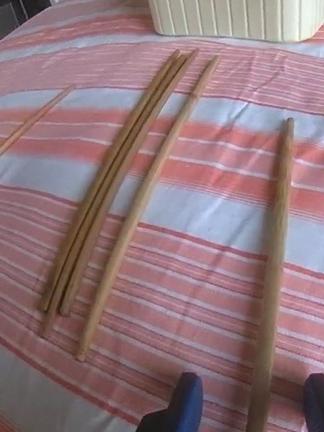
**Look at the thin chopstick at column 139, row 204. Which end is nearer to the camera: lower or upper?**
the lower end

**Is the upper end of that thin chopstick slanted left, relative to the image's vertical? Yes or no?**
no

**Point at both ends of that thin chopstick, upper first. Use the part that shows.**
column 218, row 56 and column 79, row 360

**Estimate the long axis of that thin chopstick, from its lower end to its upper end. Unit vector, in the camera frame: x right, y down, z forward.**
[0.31, -0.78, 0.54]

